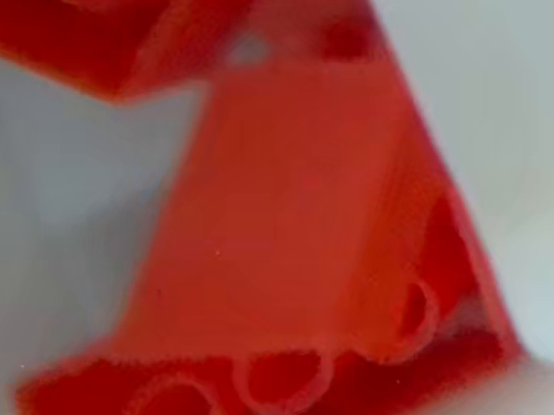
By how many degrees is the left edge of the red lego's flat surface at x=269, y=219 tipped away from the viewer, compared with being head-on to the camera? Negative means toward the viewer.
38
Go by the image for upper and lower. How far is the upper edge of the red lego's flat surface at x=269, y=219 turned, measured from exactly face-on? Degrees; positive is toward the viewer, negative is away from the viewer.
-7
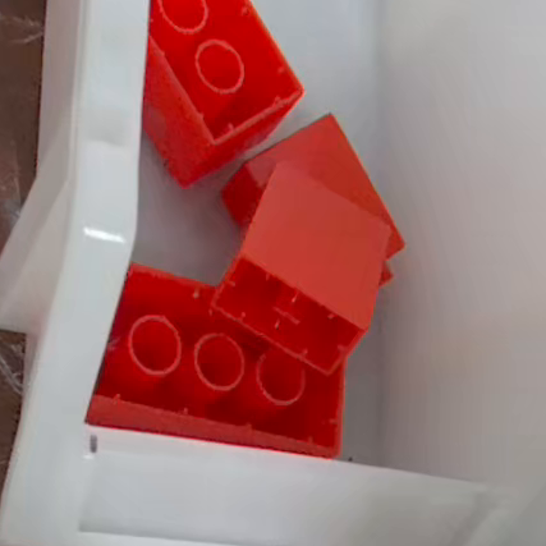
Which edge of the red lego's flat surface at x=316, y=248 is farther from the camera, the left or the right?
right
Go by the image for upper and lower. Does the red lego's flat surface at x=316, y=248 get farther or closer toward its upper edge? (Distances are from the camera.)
farther
